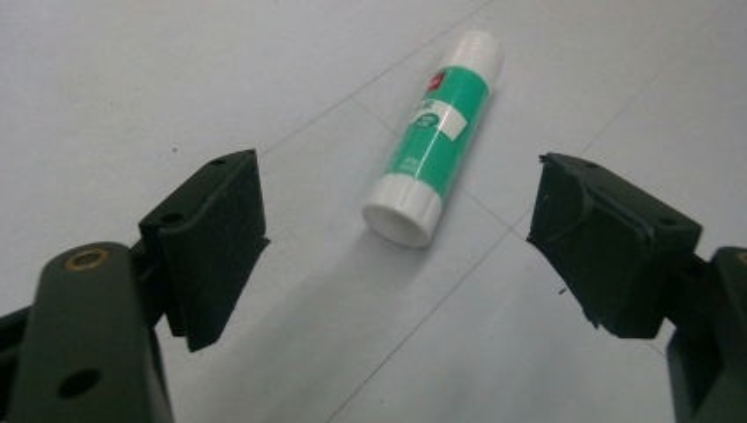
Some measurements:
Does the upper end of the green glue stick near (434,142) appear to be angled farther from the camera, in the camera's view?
yes

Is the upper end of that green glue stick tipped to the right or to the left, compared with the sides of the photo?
right

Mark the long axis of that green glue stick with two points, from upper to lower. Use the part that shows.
(485,32) and (389,239)

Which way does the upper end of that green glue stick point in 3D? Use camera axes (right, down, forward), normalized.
(0.41, -0.81, 0.43)

